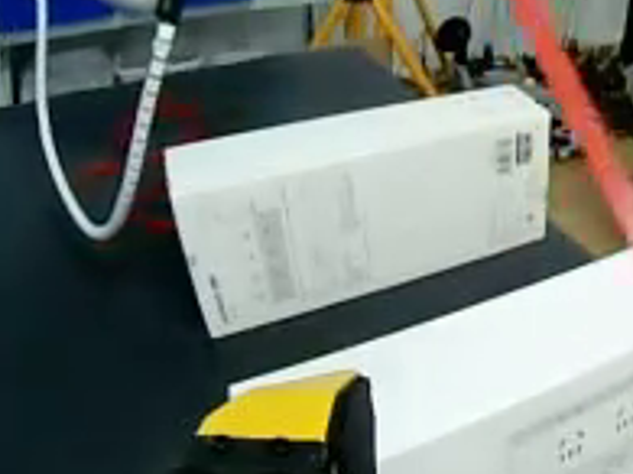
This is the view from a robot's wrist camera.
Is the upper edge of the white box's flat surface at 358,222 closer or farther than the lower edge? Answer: closer
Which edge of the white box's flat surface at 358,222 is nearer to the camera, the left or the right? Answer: left
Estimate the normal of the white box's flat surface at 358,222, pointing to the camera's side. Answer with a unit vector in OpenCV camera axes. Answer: x=0.27, y=0.50, z=-0.82
